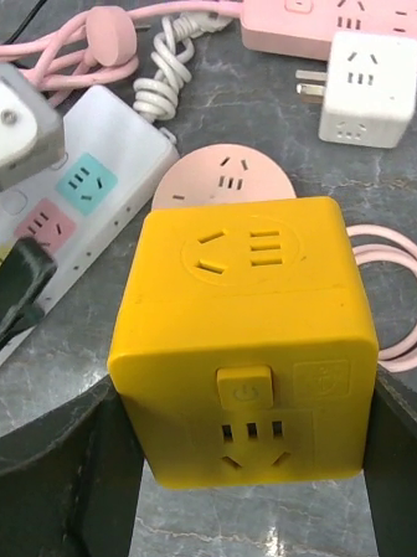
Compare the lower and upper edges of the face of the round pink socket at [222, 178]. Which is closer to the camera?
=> lower
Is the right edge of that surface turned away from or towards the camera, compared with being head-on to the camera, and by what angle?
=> towards by 7 degrees
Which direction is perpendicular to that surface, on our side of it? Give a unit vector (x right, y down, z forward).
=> x=-0.15, y=-0.16, z=-0.98
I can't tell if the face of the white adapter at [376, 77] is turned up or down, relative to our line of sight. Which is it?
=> up
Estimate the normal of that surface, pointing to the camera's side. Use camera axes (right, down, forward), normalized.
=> x=-0.19, y=-0.09, z=-0.98
